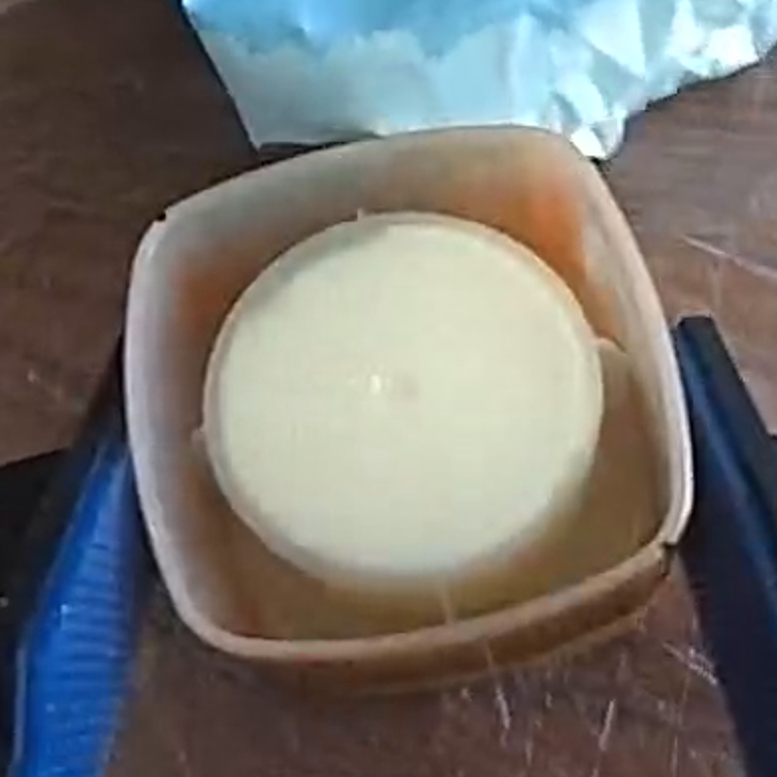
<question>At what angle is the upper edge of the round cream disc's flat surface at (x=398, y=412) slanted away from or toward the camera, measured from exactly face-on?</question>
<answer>Away from the camera by 16°</answer>
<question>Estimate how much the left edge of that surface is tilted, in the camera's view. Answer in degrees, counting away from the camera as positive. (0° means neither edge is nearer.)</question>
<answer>11</answer>
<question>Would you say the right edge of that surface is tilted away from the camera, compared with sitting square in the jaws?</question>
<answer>Nope</answer>
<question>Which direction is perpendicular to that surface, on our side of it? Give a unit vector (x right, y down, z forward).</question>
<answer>[-0.19, -0.30, -0.94]</answer>
